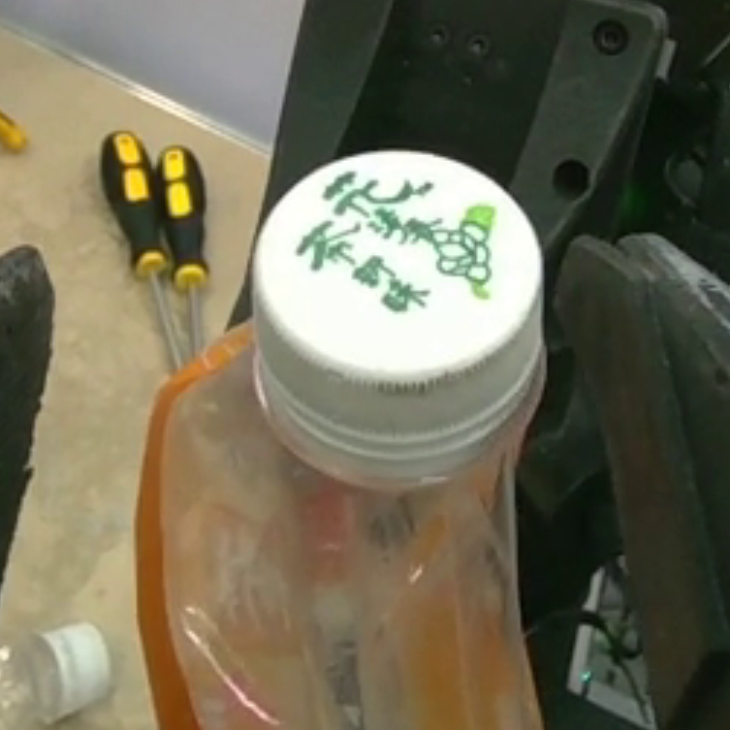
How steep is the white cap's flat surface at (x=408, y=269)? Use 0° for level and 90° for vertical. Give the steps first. Normal (right, down, forward): [-0.02, -0.55, -0.84]
Up: [0.30, -0.67, -0.68]
Result: 21 deg
